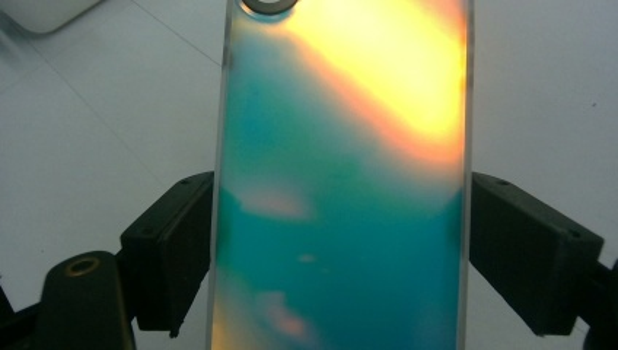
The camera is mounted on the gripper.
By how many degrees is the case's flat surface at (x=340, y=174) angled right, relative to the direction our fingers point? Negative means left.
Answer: -2
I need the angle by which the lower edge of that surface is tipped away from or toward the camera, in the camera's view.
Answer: 4° toward
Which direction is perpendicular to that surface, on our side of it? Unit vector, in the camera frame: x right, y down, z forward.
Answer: (-0.03, -0.07, -1.00)
